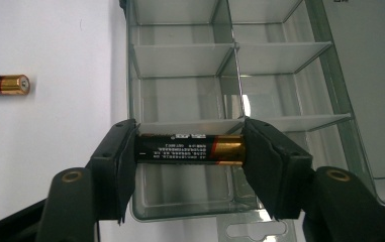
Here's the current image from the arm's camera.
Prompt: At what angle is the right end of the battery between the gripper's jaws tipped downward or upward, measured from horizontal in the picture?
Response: downward by 1°

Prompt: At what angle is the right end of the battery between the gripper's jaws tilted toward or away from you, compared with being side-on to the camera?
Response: away from me by 2°

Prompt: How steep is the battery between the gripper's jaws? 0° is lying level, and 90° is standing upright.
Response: 5°

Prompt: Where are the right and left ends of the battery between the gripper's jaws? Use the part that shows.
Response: (245, 151) and (135, 148)

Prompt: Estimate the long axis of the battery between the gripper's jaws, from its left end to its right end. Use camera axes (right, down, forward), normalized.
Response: x=1.00, y=0.01, z=0.04

